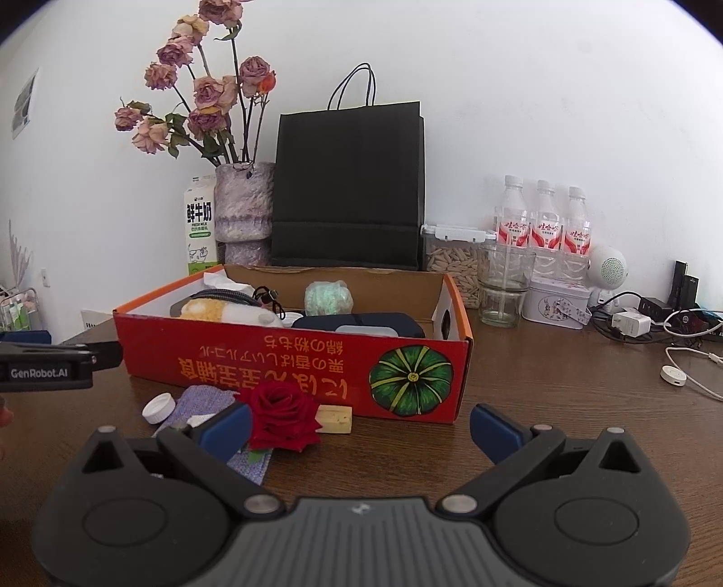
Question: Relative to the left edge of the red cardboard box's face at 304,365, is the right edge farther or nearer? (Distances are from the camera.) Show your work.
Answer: Normal (right, down, forward): x=-0.16, y=0.30, z=-0.94
Result: Nearer

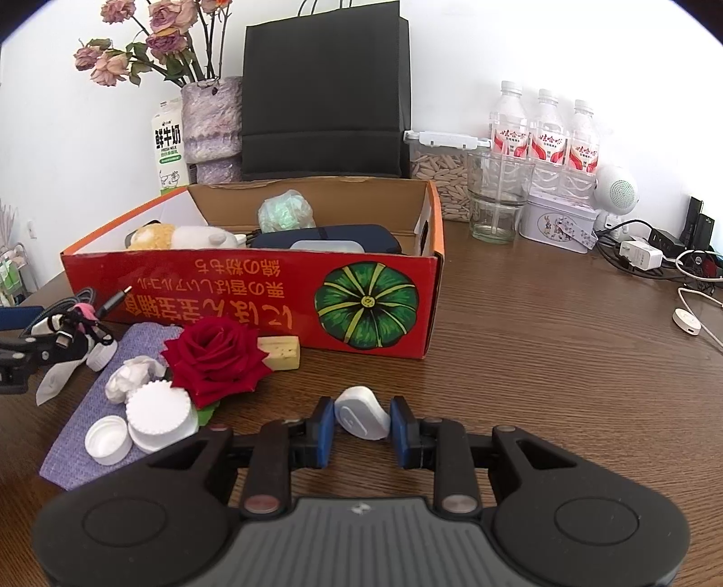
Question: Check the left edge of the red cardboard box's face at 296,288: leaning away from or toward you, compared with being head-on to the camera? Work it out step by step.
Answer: Normal (right, down, forward): x=-0.15, y=0.53, z=-0.84
Result: Away from me

